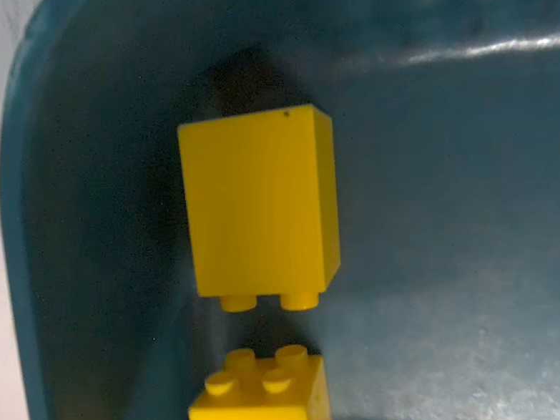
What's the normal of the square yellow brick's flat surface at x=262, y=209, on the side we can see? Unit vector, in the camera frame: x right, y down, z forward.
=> (-0.22, 0.11, -0.97)
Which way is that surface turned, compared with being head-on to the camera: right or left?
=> Left
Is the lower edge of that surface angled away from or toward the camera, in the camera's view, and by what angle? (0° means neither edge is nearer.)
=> 7 deg away
